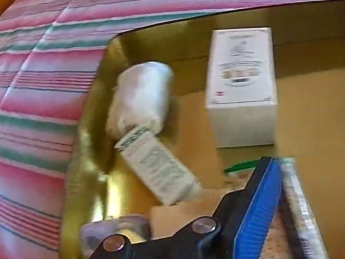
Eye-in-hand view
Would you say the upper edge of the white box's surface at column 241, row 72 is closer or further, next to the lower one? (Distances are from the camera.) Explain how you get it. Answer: Normal (right, down, forward): (-0.27, -0.59, -0.76)
Result: Further.
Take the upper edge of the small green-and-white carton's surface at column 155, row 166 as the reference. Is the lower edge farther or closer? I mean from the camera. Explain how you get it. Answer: Normal (right, down, forward): (-0.27, -0.59, -0.76)
Result: Closer.
